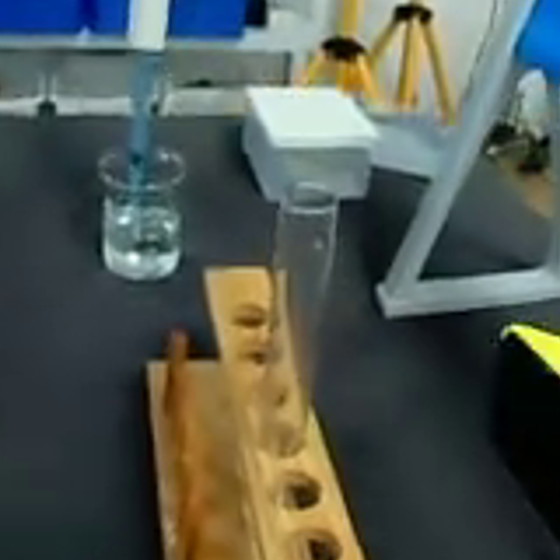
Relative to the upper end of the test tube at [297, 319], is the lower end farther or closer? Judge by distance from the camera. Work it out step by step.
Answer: Ends: lower [284, 453]; upper [308, 183]
Axis, upper to lower (right, down, forward): [-0.05, 0.80, 0.60]
Result: farther
